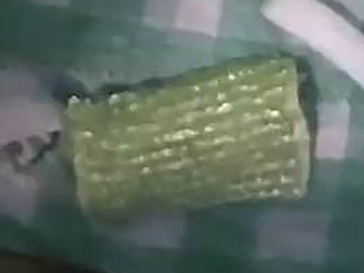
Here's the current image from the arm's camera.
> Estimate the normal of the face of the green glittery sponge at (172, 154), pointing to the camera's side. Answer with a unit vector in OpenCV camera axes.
[0.03, 0.24, -0.97]
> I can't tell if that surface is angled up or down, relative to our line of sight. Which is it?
Down
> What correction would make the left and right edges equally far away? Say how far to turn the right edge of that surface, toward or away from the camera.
Turn it 1 deg toward the camera
